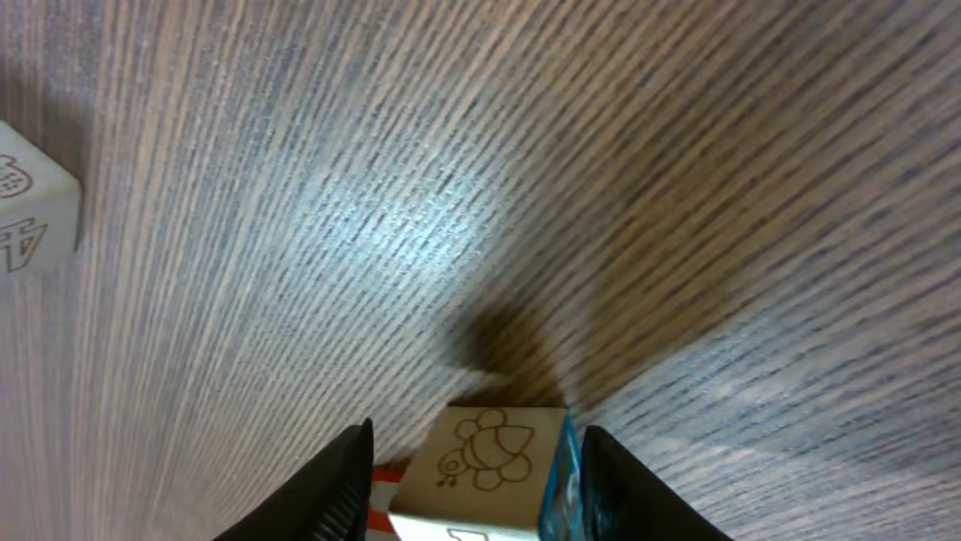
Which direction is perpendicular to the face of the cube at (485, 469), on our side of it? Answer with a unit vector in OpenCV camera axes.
(-0.22, -0.89, -0.41)
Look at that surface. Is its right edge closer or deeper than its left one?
Closer
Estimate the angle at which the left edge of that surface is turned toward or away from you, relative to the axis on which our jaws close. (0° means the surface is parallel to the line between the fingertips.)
13° away
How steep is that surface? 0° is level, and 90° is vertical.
89°
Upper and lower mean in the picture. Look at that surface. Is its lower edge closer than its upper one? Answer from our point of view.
Yes
